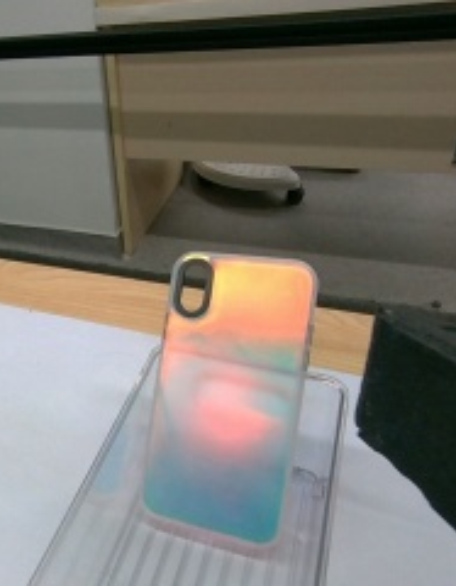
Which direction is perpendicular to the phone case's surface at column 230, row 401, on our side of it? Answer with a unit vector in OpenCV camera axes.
x=-0.09, y=-0.10, z=-0.99

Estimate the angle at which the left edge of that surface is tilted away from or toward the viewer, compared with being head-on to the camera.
away by 5 deg

